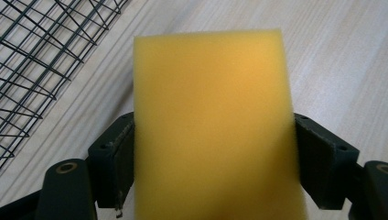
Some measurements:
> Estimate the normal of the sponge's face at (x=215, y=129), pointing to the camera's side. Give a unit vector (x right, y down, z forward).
x=-0.01, y=-0.13, z=-0.99
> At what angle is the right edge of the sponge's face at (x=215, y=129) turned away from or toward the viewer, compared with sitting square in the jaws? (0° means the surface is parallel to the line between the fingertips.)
0°
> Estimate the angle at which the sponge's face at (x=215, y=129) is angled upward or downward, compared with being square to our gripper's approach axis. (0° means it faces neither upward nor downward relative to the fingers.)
Up by 25°
